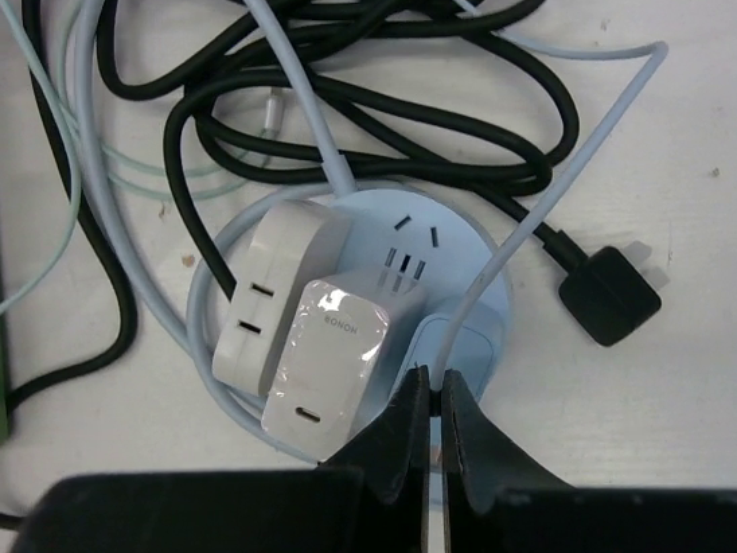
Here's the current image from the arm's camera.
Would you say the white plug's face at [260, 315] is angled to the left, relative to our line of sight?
yes
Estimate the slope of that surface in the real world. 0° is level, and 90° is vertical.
5 deg
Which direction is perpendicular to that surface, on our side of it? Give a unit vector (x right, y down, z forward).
x=-0.27, y=-0.01, z=-0.96
